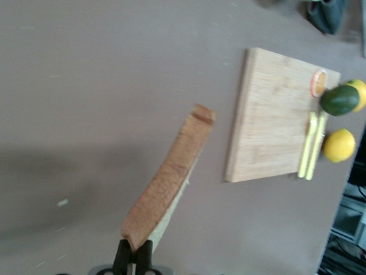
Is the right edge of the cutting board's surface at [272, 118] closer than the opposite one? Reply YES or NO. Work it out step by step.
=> Normal (right, down, forward): (0.63, 0.20, -0.75)
Result: NO
